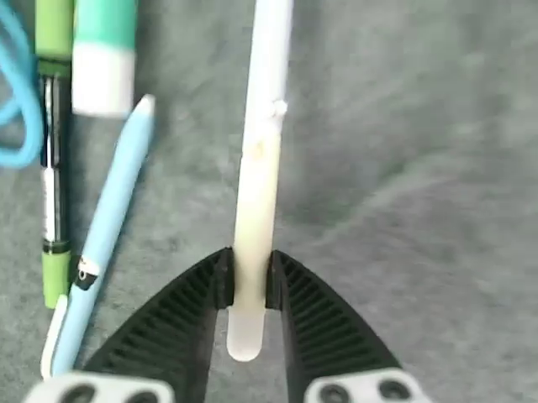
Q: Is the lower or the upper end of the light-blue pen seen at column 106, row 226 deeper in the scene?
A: lower
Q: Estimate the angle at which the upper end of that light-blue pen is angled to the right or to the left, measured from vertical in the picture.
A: 18 deg right
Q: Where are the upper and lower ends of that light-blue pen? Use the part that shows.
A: column 148, row 94 and column 58, row 375
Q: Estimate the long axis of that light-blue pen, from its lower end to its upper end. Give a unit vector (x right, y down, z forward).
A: [0.37, -0.90, -0.21]
